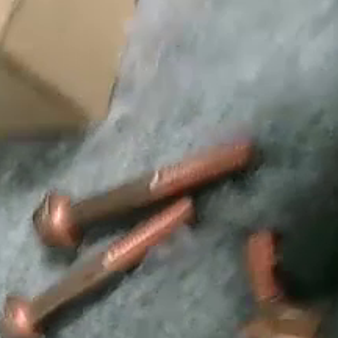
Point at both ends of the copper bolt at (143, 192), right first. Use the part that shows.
(253, 148) and (37, 234)

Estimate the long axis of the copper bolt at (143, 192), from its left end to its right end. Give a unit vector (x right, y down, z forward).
(0.84, -0.32, -0.44)

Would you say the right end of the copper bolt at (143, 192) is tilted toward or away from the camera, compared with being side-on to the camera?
Toward.

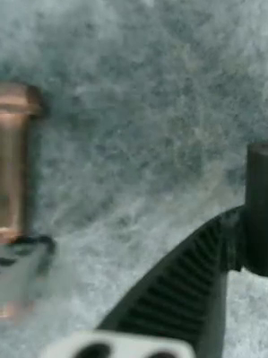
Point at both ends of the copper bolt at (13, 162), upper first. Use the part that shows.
(16, 83) and (10, 242)

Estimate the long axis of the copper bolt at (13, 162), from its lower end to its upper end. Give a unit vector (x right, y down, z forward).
(0.03, -0.99, -0.12)

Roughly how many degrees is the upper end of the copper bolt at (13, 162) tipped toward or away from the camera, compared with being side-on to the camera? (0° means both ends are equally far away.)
Toward by 5°.

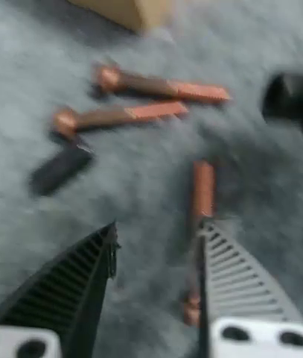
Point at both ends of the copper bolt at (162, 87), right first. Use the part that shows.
(231, 97) and (95, 76)

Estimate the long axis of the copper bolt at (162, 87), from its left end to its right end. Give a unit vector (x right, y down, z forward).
(0.94, 0.23, -0.27)

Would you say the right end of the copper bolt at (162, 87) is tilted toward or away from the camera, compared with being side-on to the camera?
Toward.

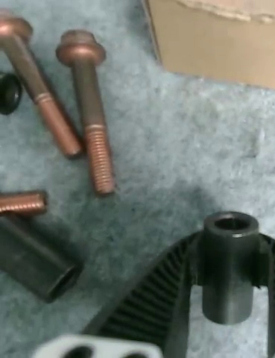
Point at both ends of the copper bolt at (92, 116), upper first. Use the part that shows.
(76, 30) and (107, 194)

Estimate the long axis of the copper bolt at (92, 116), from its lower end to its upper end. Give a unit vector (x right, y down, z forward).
(-0.18, -0.95, 0.25)

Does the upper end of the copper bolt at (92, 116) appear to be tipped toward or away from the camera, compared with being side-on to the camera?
Away.

